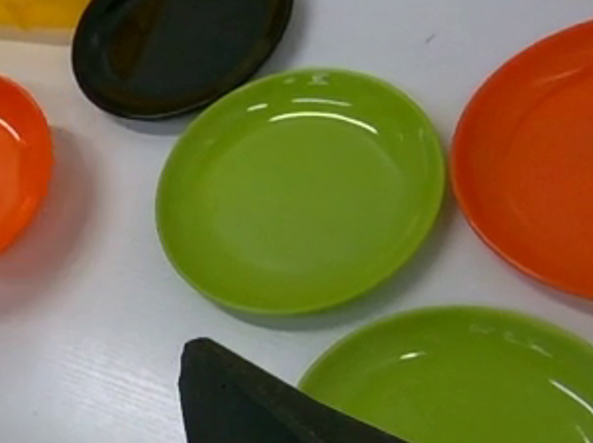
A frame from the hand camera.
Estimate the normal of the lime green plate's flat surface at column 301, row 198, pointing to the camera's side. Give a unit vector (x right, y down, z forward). [-0.20, -0.42, -0.88]
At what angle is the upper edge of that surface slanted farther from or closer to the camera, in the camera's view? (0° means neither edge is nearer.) Farther from the camera by 27°.
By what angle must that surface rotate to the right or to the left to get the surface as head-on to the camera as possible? Turn it to the right by 13°.
